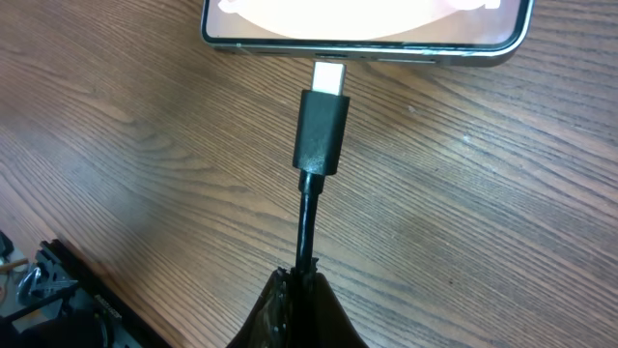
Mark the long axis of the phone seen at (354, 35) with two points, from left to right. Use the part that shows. (202, 32) and (524, 40)
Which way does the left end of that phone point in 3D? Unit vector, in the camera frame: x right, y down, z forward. [-0.90, -0.20, 0.38]
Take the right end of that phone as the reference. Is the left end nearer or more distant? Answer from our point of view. More distant.
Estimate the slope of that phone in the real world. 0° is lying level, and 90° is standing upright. 1 degree.
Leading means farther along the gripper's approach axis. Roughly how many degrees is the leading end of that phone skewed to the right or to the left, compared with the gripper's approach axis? To the left by 65 degrees.
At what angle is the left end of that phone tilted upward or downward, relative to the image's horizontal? Upward by 1 degree.
